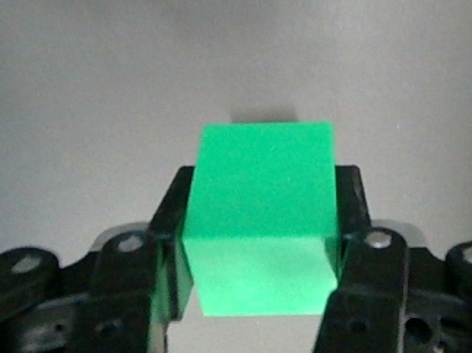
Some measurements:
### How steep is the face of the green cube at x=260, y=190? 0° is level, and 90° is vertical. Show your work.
Normal (right, down, forward): (-0.06, -0.63, -0.77)
Up: (-0.03, 0.82, -0.57)
Result: 86°

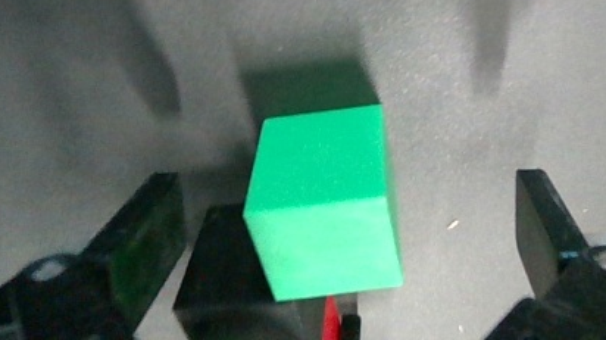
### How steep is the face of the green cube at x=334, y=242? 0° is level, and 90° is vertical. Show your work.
Normal (right, down, forward): (-0.06, 0.64, -0.77)
Up: (-0.05, 0.74, -0.67)
Result: 8°

